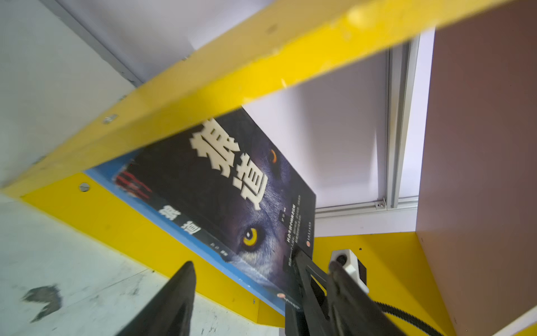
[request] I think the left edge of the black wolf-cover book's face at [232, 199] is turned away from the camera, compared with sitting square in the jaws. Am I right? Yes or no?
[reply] No.
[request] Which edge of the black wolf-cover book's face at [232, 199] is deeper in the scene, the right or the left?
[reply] Right.
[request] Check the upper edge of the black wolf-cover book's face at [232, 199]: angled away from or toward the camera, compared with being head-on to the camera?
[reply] Away.
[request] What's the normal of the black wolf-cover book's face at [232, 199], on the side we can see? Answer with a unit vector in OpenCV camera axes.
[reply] x=0.76, y=-0.33, z=-0.56
